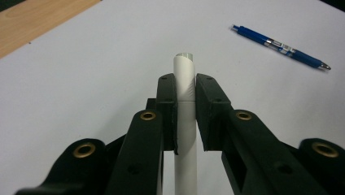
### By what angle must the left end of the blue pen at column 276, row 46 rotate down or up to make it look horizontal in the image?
turn it down by 24 degrees

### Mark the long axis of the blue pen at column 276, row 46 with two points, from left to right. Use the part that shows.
column 232, row 26 and column 330, row 69

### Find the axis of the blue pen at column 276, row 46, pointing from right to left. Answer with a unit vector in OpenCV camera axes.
x=-0.88, y=-0.45, z=0.12

